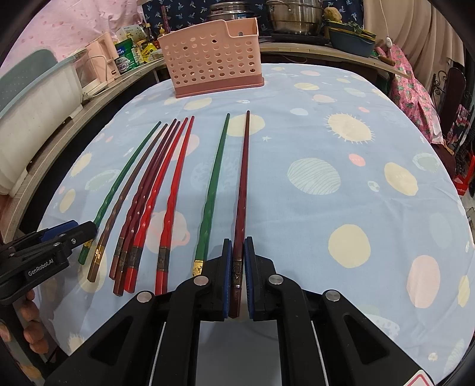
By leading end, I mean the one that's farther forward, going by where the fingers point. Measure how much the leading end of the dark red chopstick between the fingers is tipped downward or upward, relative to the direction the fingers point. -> 40 degrees upward.
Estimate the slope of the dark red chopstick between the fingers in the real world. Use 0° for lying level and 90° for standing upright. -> 1 degree.
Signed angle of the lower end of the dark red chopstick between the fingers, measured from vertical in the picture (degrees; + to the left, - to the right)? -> 4
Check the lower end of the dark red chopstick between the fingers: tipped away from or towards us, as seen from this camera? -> Towards us.
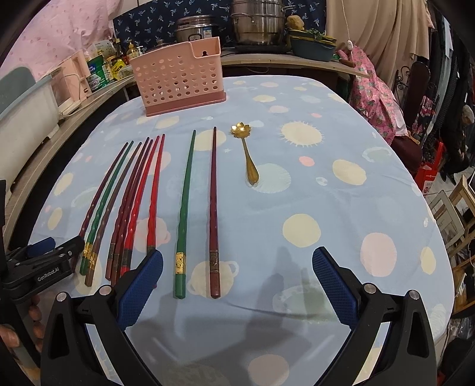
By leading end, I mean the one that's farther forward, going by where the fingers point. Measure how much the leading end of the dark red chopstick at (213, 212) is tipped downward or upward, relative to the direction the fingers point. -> 37 degrees upward.
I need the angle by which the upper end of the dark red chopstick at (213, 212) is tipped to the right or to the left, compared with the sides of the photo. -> 0 degrees.
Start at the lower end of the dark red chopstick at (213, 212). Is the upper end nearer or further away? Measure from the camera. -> Further away.
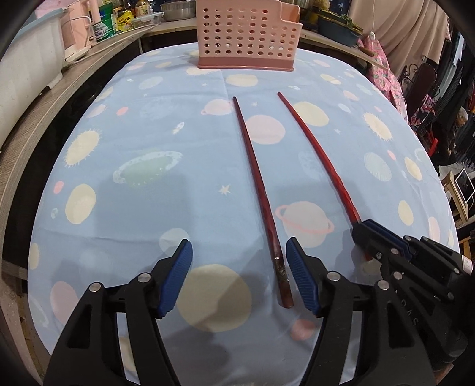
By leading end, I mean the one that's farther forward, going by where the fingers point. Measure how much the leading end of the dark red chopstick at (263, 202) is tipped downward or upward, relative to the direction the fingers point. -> 46 degrees upward.
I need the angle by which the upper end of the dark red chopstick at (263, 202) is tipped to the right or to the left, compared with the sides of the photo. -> 14 degrees to the left.
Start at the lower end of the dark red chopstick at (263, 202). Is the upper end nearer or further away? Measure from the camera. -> Further away.
